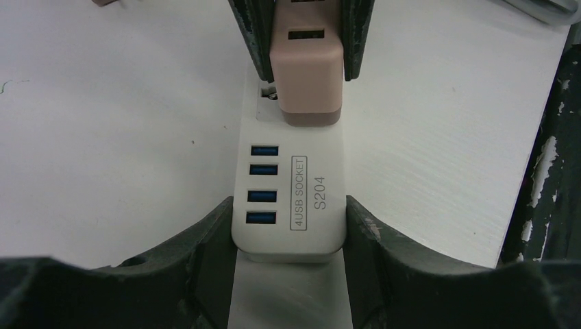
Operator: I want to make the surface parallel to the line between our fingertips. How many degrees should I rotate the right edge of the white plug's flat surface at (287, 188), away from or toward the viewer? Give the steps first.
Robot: Normal (right, down, forward): (-0.04, -0.38, -0.93)
Line between the fingertips: (1.00, -0.01, -0.01)
Result: turn it 2° away from the viewer
